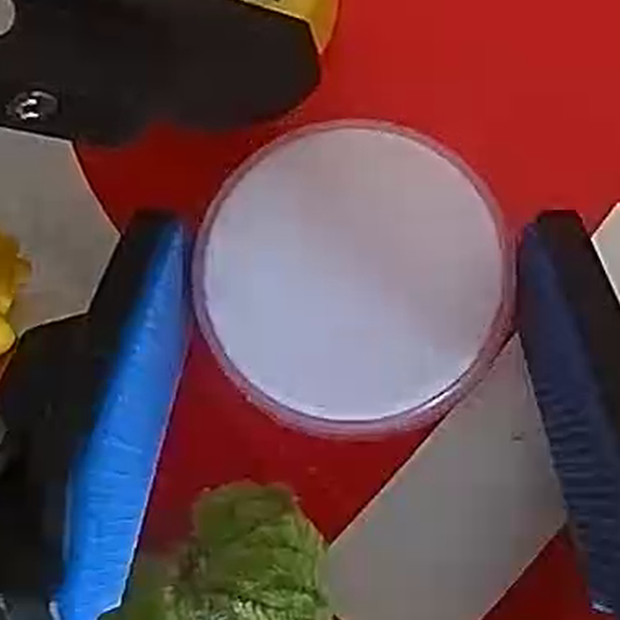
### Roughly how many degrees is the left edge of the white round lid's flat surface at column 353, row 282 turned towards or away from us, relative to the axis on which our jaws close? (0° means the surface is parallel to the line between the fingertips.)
2° away

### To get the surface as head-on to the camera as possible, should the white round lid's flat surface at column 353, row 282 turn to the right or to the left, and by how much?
turn it 1° right

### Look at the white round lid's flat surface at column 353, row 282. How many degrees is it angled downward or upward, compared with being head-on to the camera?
15° up

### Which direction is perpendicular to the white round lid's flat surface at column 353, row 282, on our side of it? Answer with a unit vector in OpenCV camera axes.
[-0.06, -0.23, -0.97]

